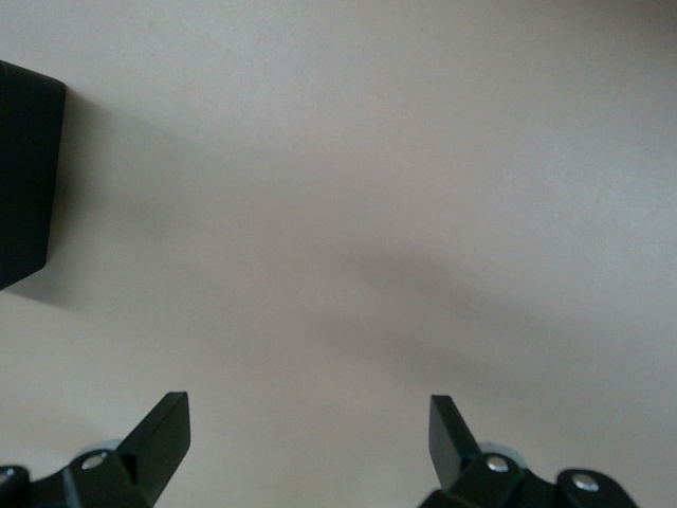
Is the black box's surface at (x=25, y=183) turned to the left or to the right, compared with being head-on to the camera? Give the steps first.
Normal (right, down, forward): (0.96, 0.24, 0.14)
Result: To the right
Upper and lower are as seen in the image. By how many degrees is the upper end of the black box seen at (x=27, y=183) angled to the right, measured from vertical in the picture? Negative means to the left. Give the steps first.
Ends: upper (x=39, y=73); lower (x=16, y=289)
Result: 6
